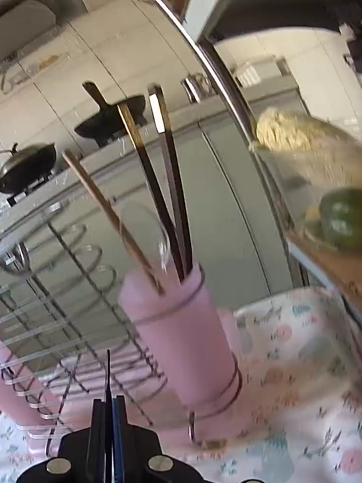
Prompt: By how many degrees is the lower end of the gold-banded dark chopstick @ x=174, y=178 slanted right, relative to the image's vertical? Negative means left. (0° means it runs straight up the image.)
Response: 10

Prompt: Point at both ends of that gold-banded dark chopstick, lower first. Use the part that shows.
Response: x=188, y=276 and x=153, y=84

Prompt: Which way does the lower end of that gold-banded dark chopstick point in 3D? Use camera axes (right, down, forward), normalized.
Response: [0.12, 0.95, 0.29]

